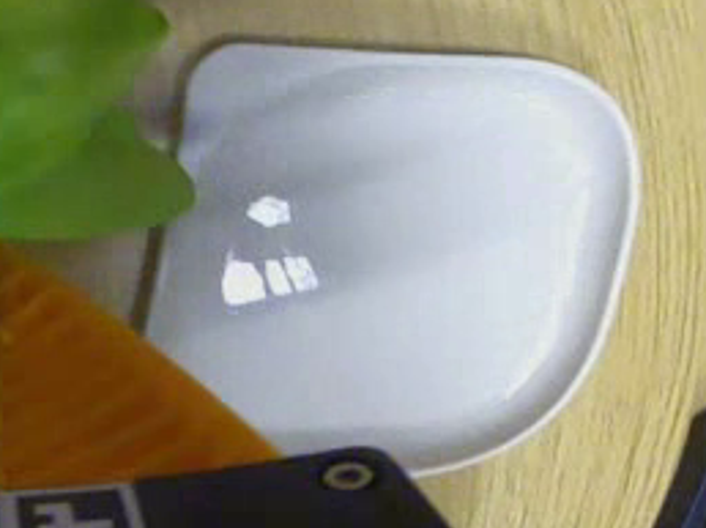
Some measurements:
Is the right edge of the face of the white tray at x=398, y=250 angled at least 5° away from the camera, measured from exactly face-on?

Yes

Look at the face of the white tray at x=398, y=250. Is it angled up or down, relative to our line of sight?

Down

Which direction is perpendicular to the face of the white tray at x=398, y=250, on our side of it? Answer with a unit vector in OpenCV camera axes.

[0.27, 0.24, -0.93]

